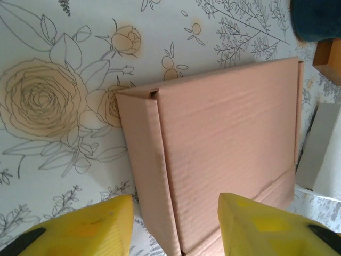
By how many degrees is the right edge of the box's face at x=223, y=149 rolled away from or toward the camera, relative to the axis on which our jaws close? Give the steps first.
Normal (right, down, forward): (0.59, 0.16, -0.79)
Line between the fingertips: (1.00, -0.02, -0.02)
Result: away by 37 degrees

